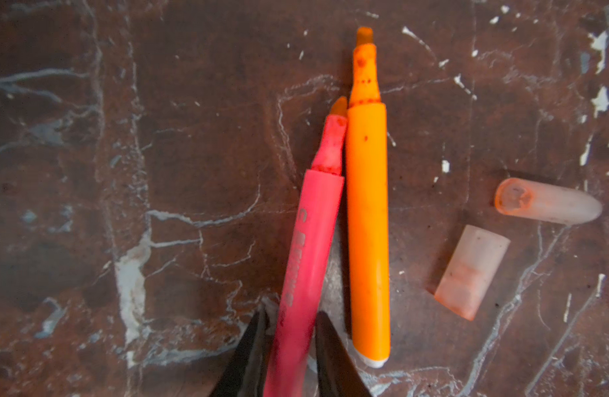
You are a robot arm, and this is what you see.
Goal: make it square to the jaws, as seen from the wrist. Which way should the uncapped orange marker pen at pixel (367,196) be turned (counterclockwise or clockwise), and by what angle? turn it clockwise by 3 deg
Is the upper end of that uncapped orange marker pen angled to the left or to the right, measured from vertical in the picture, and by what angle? to the left by 1 deg
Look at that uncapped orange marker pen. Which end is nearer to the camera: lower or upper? the upper end
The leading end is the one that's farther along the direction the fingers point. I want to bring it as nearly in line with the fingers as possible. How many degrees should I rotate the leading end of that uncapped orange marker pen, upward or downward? turn it downward by 71 deg
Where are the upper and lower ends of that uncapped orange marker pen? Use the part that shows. (365,26) and (369,365)
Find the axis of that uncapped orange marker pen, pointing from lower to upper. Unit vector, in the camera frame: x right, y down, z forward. [-0.05, -0.99, -0.13]
